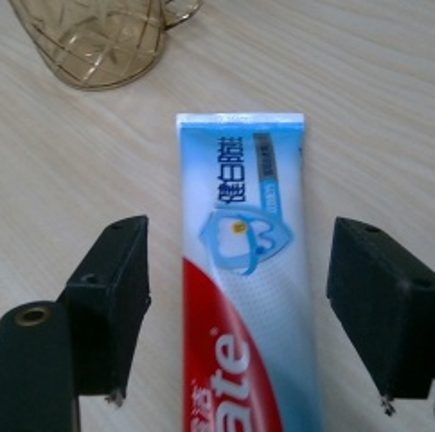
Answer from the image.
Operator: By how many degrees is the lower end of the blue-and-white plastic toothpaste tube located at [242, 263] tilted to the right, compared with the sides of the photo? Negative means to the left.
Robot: 5
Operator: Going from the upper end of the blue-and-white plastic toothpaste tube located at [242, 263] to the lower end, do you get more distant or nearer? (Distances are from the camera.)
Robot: nearer
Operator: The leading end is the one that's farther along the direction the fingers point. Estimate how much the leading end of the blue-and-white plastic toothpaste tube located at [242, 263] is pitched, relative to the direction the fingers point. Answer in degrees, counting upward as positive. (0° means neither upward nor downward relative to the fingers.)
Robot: 38
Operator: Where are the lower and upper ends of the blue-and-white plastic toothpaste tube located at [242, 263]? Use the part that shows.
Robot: [257, 431] and [228, 109]
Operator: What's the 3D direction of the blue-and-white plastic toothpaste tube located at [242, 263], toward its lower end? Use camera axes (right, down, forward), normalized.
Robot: (0.05, 0.83, -0.56)
